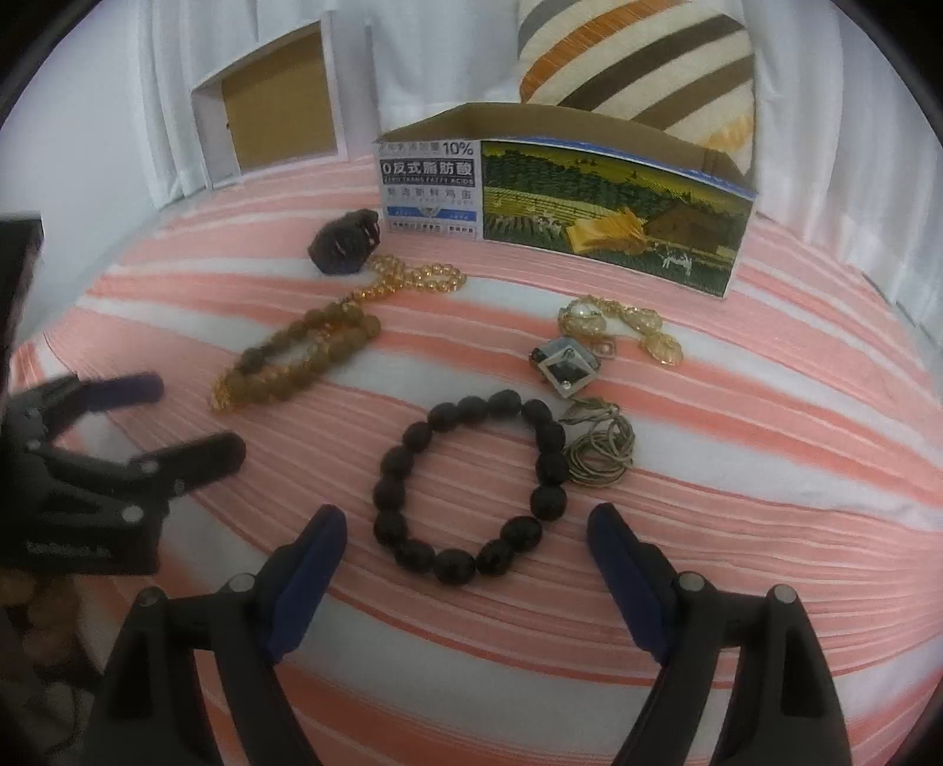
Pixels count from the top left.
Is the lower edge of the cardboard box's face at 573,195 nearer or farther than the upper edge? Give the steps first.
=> Normal (right, down, forward): (-0.35, 0.71, -0.61)
Result: farther
